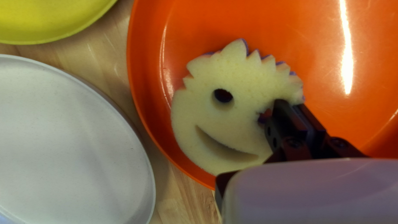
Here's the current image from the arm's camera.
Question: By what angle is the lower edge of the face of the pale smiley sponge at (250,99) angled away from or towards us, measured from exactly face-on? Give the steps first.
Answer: Normal (right, down, forward): x=-0.22, y=0.37, z=-0.90
Result: 18 degrees away

